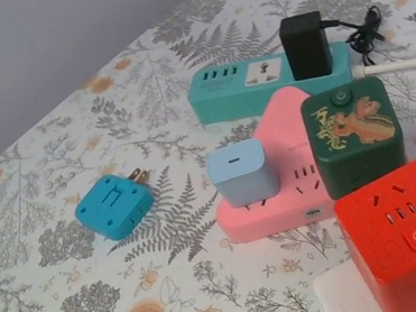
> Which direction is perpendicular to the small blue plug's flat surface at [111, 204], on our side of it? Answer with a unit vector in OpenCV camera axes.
(-0.39, -0.64, -0.66)
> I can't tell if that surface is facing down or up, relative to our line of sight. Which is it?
up
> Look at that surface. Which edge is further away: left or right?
left
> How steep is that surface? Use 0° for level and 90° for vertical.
1°
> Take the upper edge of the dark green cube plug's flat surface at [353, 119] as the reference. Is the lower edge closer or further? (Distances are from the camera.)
closer
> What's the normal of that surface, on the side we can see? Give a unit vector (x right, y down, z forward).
(-0.39, -0.52, -0.76)
